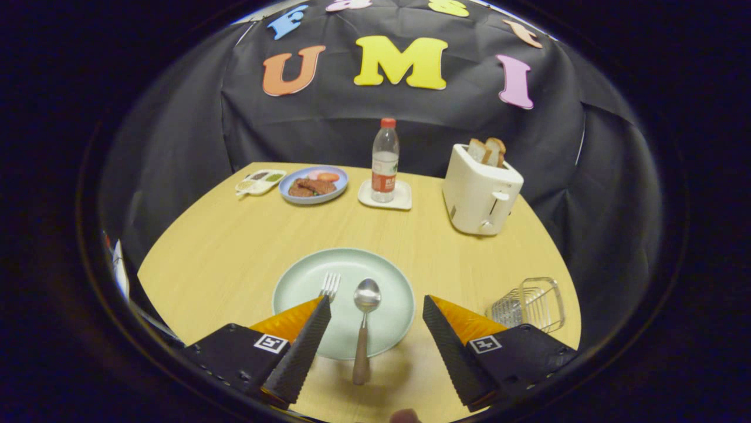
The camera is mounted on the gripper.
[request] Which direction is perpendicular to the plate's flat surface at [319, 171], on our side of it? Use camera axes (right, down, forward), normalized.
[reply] (0.05, -0.78, -0.63)
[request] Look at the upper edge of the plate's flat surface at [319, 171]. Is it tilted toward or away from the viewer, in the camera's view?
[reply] Away
